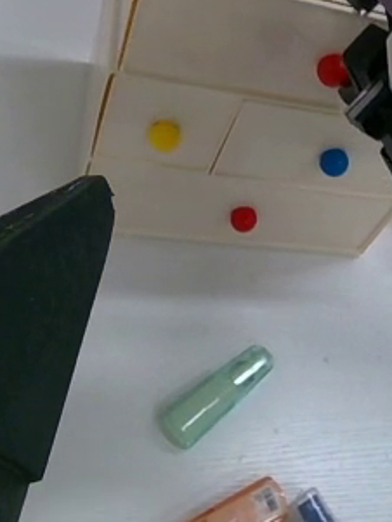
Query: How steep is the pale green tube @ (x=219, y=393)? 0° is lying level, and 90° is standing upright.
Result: 2 deg
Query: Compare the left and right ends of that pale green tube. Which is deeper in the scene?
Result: The right end
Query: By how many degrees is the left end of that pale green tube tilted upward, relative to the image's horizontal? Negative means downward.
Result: -40
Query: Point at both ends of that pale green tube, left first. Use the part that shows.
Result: (x=167, y=436) and (x=268, y=351)
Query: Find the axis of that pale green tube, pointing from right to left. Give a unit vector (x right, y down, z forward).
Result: (-0.73, 0.45, -0.51)
